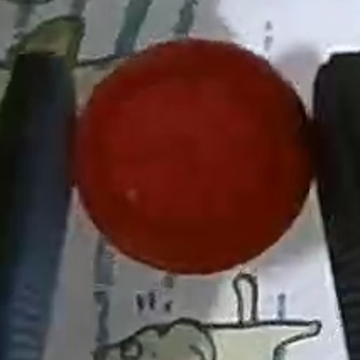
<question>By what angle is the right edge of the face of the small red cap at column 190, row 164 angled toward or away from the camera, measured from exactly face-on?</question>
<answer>4° away</answer>
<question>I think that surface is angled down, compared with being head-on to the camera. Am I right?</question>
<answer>Yes</answer>
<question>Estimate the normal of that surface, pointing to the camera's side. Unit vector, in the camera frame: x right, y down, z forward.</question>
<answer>x=0.05, y=0.20, z=-0.98</answer>
